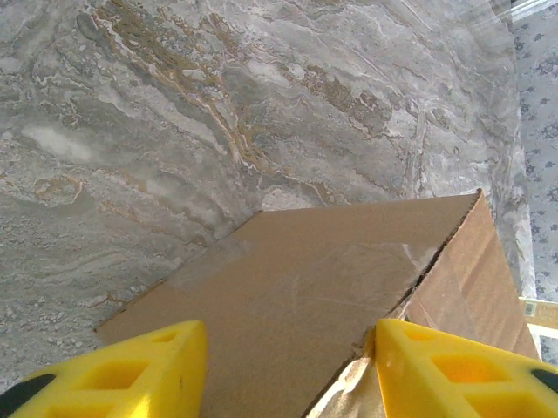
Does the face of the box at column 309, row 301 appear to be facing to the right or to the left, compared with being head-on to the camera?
Left.

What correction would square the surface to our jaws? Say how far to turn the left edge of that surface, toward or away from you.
Turn it toward me by 25°.

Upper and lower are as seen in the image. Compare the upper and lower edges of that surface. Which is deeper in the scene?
Upper.

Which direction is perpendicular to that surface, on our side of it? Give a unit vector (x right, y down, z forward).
x=-0.43, y=-0.87, z=-0.25

